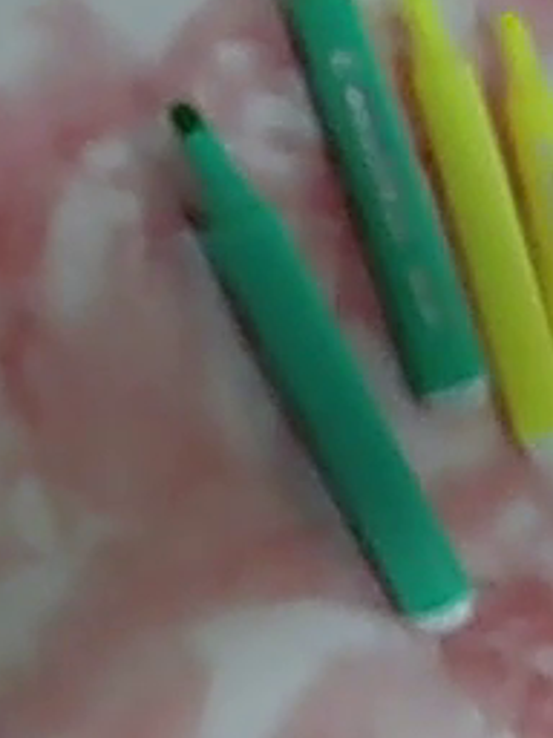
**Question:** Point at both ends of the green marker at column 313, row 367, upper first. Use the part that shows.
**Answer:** column 176, row 106 and column 448, row 628

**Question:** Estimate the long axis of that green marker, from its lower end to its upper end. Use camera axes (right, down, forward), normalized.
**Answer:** [-0.46, -0.87, -0.21]

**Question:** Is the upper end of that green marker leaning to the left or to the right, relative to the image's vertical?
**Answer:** Left.

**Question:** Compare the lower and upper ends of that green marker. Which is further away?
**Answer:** Lower.

